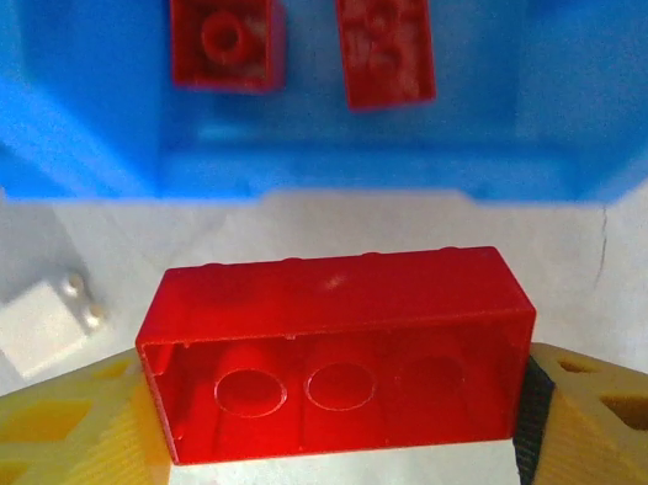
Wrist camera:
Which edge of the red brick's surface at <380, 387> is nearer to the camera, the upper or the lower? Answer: upper
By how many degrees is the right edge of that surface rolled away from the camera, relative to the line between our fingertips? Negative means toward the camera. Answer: 3
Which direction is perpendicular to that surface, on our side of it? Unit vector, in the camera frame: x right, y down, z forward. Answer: (0.02, 0.44, -0.90)
